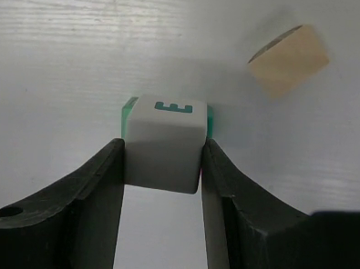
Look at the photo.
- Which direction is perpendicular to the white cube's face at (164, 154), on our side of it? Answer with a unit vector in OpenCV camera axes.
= (-0.04, 0.37, -0.93)
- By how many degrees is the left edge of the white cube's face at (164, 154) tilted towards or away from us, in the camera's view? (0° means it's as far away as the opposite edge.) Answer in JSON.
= {"direction": "away", "degrees": 5}
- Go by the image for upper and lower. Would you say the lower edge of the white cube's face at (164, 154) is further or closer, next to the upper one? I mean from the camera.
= Further
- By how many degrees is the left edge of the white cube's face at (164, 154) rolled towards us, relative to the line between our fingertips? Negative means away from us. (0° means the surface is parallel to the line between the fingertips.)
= -2
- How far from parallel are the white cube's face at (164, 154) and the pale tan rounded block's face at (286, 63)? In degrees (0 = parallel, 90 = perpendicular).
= 6 degrees
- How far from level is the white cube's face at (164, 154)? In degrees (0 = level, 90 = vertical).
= 4 degrees
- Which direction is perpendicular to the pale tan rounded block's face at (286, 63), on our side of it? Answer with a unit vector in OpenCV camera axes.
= (-0.14, 0.32, -0.94)
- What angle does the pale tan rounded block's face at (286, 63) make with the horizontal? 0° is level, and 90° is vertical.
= 5 degrees
